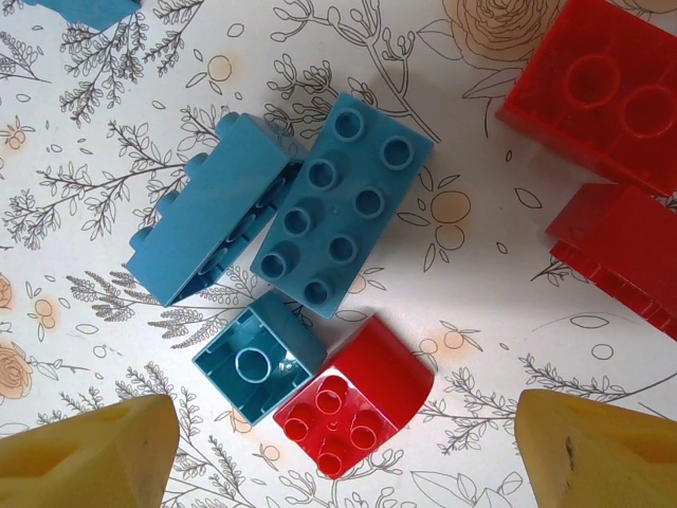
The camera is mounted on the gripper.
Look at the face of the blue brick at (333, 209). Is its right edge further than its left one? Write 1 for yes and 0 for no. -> 0
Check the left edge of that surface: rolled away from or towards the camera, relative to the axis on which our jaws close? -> away
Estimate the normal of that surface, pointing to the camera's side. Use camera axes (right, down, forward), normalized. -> [-0.19, 0.19, -0.96]
